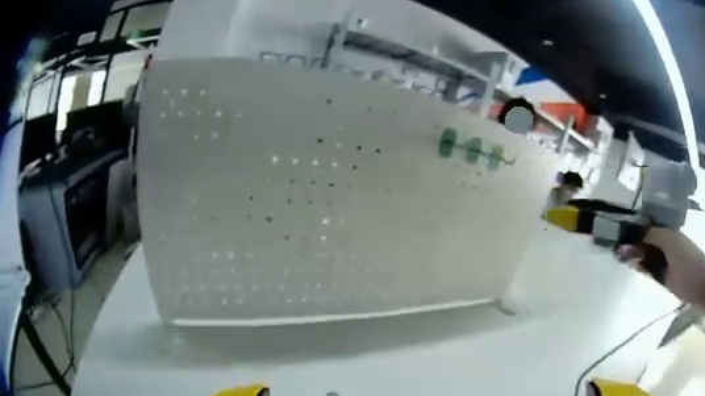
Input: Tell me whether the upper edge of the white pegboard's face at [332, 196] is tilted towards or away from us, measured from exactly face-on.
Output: Towards
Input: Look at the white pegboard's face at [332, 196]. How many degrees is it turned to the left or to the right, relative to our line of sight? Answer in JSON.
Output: {"direction": "right", "degrees": 12}
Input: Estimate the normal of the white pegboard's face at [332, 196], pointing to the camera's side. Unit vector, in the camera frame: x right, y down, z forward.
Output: (0.26, 0.32, -0.91)
